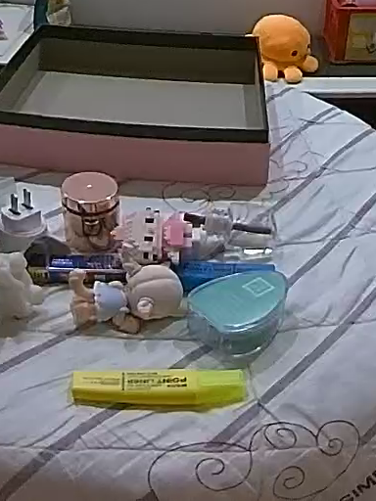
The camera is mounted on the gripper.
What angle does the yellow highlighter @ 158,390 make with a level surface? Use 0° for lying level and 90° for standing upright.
0 deg.

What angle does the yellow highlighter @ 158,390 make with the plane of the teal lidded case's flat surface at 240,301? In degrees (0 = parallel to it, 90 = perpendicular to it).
2 deg.

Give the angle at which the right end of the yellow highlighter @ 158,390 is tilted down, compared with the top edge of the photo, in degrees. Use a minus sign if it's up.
0

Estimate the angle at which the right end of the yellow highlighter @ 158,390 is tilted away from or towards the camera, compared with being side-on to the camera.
0 deg.

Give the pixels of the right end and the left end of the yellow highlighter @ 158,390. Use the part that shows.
247,387 and 70,387

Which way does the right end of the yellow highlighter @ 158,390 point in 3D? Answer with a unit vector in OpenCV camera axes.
[1.00, -0.03, 0.05]

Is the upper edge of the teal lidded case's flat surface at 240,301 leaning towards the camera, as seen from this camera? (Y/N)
N

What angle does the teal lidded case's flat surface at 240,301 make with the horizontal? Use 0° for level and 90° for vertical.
4 deg.

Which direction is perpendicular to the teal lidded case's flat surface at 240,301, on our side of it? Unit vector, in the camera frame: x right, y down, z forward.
[-0.02, -0.78, -0.63]

